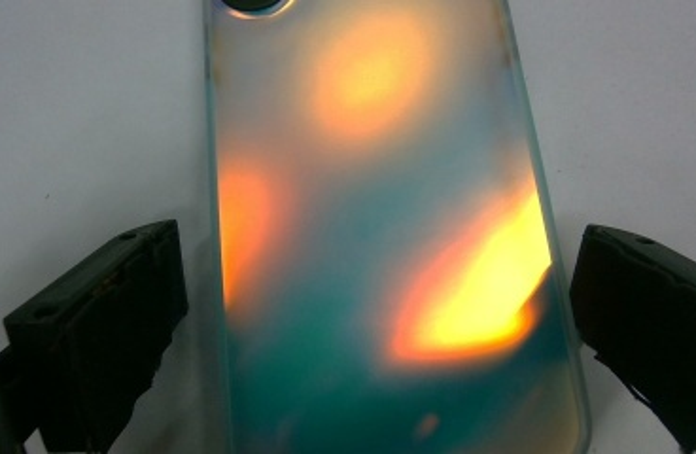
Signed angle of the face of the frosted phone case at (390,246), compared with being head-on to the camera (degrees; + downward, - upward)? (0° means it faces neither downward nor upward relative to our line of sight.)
-9
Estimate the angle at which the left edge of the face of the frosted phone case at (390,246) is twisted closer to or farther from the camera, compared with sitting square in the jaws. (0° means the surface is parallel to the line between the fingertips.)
0°
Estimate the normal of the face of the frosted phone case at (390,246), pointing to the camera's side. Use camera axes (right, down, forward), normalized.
x=0.03, y=-0.21, z=-0.98
